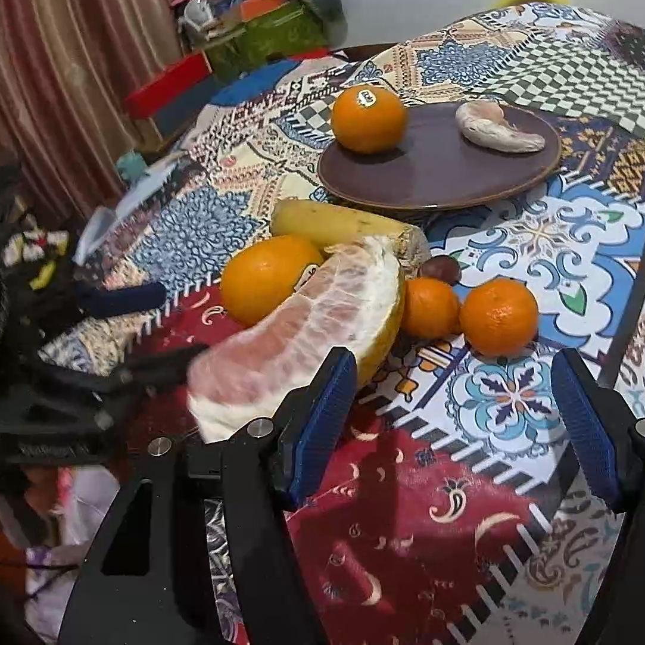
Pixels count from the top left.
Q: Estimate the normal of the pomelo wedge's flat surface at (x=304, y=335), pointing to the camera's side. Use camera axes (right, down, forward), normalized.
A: (-0.31, -0.52, -0.79)
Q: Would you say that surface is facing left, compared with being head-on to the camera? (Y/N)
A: Y
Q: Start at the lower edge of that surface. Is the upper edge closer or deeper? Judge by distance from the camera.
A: deeper
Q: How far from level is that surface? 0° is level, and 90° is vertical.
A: 2°
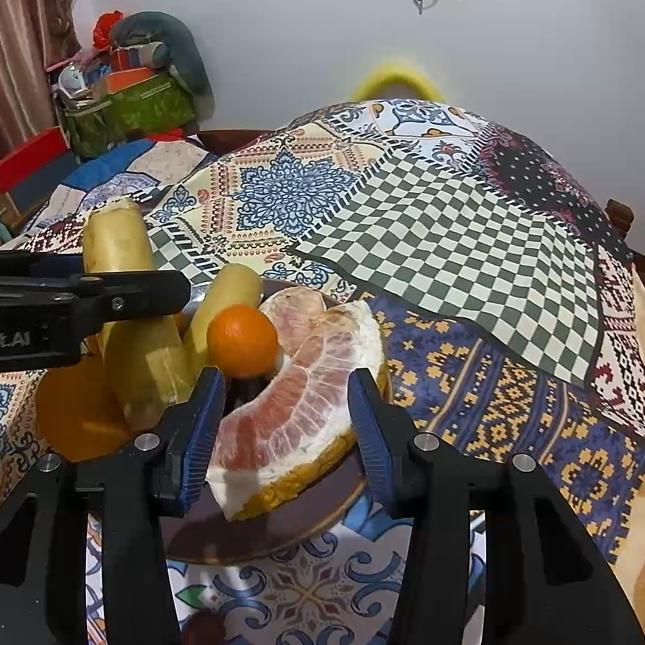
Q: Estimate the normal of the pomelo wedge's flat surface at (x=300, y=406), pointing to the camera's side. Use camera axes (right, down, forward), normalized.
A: (-0.30, -0.61, -0.73)
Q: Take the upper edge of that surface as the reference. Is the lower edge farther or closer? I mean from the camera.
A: closer
